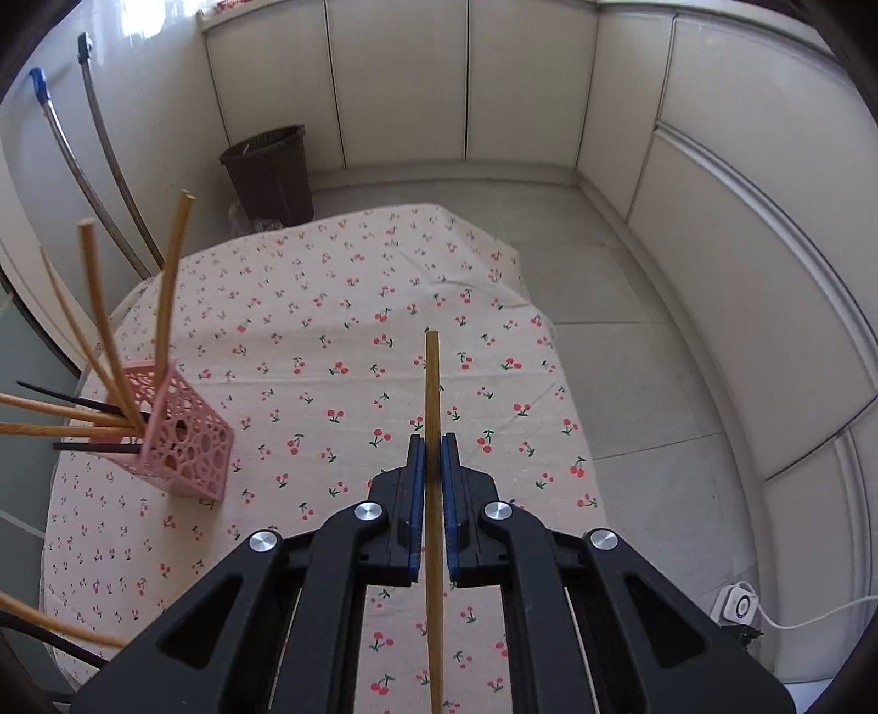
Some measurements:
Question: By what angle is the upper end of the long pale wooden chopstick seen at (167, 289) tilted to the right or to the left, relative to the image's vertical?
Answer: 8 degrees to the right

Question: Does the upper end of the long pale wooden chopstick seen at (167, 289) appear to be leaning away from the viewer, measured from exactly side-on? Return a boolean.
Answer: False

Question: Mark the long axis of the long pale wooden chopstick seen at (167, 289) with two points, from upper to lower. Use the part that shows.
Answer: (188, 192) and (161, 389)

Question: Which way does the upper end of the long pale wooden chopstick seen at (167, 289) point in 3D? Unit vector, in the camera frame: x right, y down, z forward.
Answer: x=0.41, y=-0.85, z=-0.32

